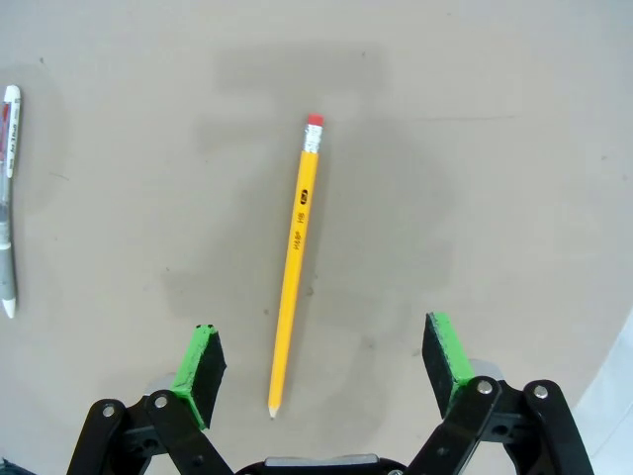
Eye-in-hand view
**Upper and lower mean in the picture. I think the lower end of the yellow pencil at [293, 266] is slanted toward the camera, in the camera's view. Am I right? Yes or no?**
no

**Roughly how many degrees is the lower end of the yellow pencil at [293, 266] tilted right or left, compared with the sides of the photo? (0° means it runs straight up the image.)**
8° left

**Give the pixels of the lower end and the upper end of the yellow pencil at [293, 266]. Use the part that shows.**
[272, 418] and [316, 114]

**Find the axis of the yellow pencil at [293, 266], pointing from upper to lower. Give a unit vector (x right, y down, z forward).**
x=-0.16, y=0.94, z=0.32

